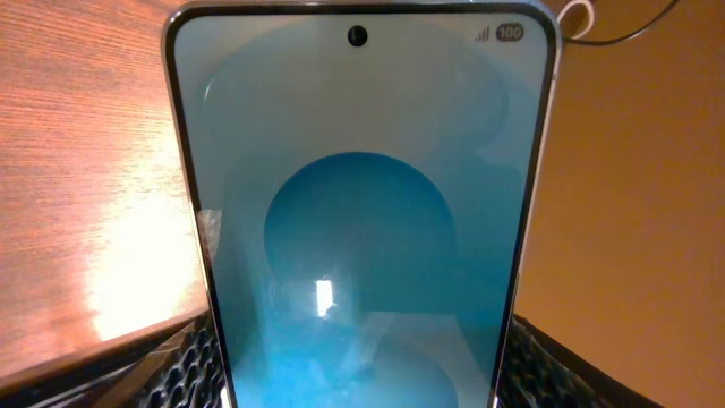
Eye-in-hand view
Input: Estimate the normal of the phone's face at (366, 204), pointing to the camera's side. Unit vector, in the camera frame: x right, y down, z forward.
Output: [-0.02, 0.34, -0.94]
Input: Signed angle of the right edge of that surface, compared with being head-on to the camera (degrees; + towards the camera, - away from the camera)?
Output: 1
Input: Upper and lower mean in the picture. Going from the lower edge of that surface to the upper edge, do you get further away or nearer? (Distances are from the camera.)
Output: nearer
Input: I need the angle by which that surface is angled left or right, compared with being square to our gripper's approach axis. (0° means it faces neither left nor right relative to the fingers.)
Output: left by 1 deg
